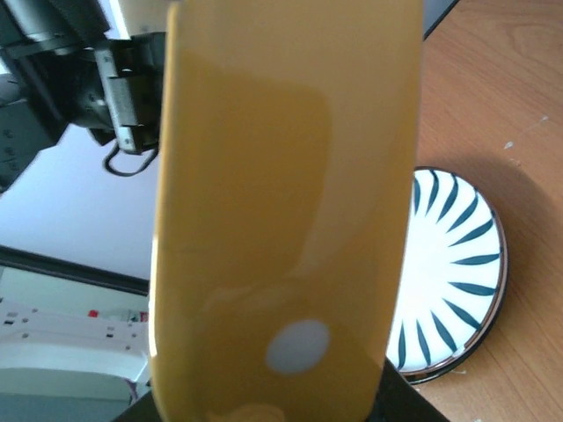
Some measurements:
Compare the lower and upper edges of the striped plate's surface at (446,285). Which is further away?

upper

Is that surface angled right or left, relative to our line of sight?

left

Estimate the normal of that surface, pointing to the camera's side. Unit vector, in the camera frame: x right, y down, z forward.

(-0.86, -0.34, -0.39)

